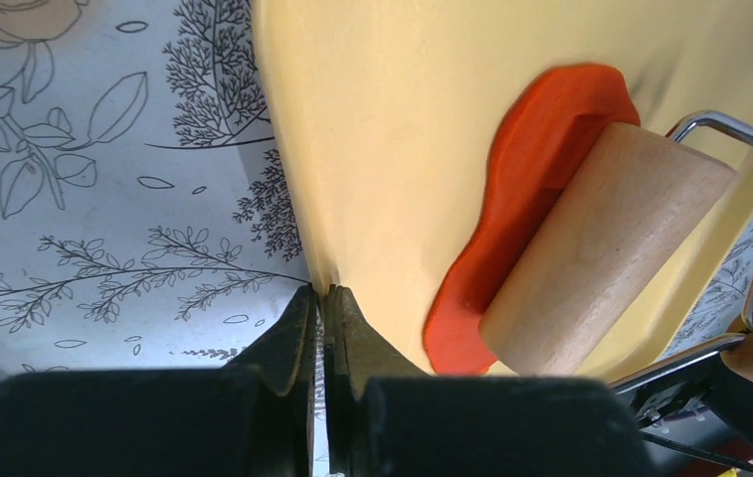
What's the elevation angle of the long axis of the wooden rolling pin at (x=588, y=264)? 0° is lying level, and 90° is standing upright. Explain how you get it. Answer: Ends: upper (x=679, y=144); lower (x=509, y=367)
Axis, lower to upper (right, down, forward): x=0.40, y=-0.83, z=-0.39
Up: x=0.41, y=0.58, z=-0.71
Result: 2°.
